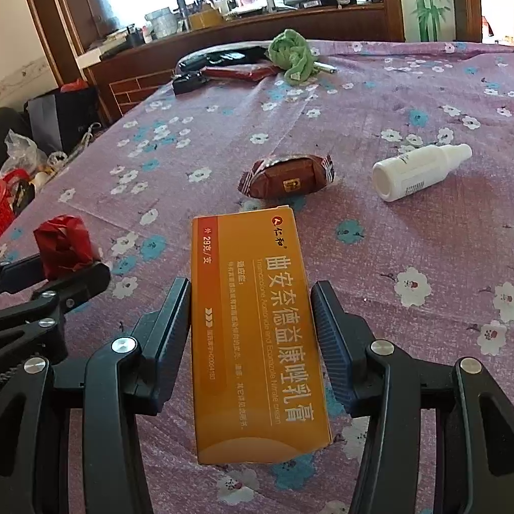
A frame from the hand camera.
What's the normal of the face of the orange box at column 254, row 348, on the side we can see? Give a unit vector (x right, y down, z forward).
x=-0.04, y=-0.53, z=-0.85
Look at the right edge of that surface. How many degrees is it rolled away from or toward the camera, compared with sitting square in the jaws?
3 degrees toward
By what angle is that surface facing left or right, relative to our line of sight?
2 degrees left
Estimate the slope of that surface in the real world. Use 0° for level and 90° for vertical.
13 degrees
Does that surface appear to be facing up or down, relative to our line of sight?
Up
